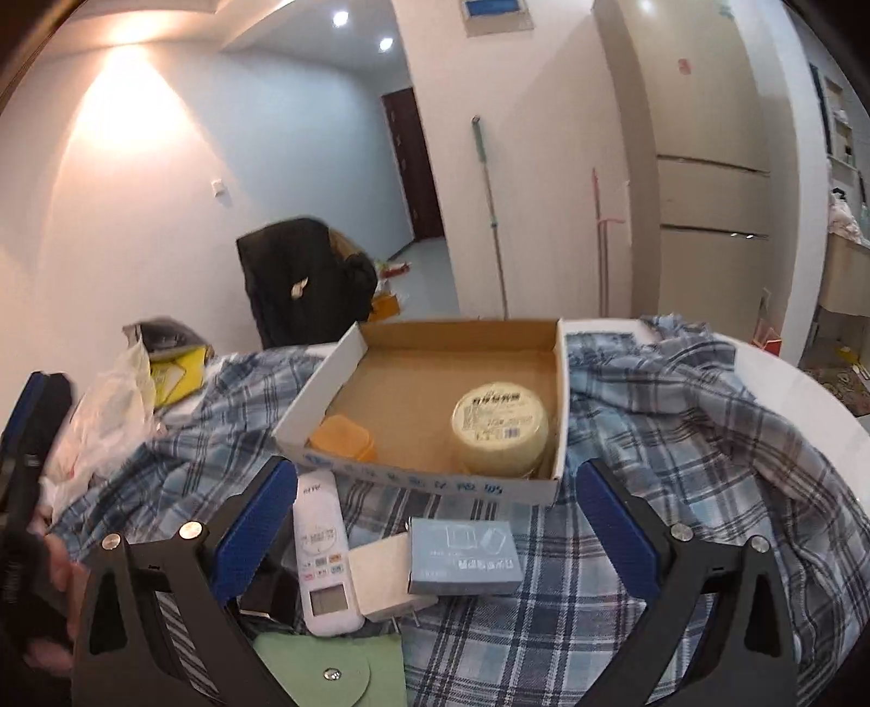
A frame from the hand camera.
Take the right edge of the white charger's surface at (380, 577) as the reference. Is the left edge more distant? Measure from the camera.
yep
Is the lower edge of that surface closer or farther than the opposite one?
closer
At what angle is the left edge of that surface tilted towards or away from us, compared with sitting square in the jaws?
away by 13 degrees
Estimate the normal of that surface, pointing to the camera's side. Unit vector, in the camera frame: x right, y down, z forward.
[-0.21, -0.84, -0.50]
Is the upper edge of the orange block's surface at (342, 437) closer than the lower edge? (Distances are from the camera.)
nope
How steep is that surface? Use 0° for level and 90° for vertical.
2 degrees
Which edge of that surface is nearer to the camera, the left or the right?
right
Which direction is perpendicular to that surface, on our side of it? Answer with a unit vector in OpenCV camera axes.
[-0.18, -0.82, -0.55]
